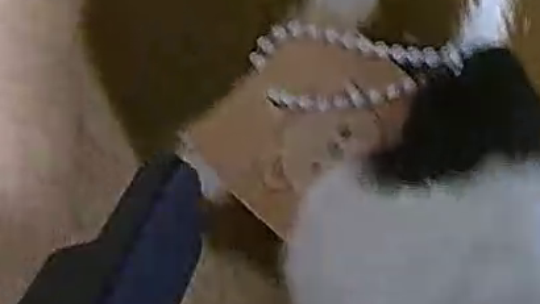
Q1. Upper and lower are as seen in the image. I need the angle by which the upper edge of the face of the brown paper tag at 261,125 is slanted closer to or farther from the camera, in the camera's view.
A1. Farther by 11°

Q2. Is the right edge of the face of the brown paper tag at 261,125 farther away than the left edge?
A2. No

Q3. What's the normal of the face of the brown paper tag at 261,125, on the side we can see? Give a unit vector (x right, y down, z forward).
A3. [-0.14, -0.16, -0.98]

